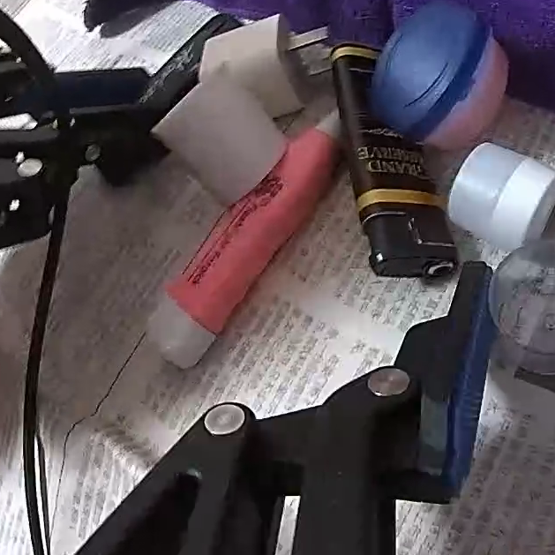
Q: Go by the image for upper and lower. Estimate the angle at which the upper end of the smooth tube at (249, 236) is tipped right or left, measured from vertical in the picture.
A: 37° right
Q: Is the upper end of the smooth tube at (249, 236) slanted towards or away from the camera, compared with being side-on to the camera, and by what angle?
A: 7° away from the camera
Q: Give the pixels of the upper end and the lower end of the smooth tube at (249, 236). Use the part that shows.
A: (343, 121) and (163, 356)
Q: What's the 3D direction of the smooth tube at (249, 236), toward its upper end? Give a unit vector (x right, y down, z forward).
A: [0.61, -0.79, 0.09]
